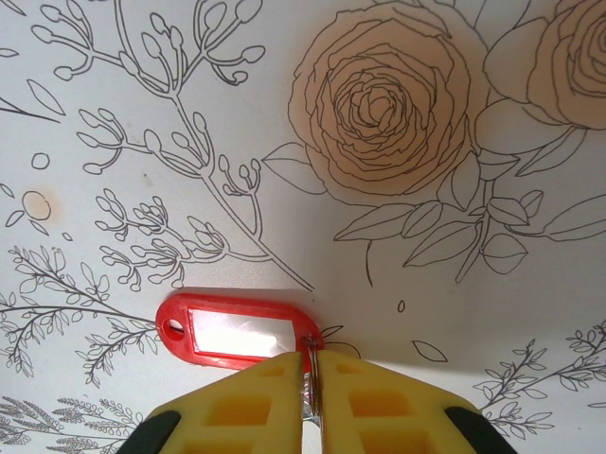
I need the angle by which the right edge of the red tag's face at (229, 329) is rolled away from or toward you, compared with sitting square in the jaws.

toward by 12°

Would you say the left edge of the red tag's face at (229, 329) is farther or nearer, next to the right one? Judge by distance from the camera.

farther

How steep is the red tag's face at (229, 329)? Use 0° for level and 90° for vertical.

1°

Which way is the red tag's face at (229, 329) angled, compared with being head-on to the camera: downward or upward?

down

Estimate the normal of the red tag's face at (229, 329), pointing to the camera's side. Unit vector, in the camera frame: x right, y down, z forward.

[-0.20, 0.36, -0.91]

